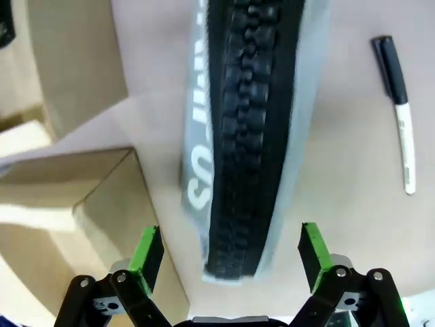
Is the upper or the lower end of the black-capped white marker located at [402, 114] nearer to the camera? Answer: the upper end
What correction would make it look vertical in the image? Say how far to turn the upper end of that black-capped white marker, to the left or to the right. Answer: turn it 11 degrees to the right
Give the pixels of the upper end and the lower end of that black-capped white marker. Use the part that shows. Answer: [380, 36] and [412, 194]
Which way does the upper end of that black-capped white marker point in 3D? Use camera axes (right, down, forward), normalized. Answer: x=-0.54, y=-0.73, z=-0.42
